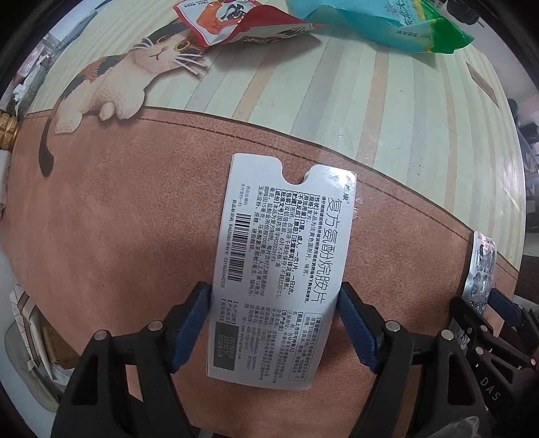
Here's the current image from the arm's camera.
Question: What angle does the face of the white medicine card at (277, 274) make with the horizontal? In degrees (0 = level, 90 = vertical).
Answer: 1°

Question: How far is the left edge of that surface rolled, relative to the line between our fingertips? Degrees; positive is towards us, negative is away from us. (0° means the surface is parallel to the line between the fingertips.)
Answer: -3

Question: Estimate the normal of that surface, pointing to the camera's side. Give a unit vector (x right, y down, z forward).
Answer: (-0.04, -0.06, -1.00)

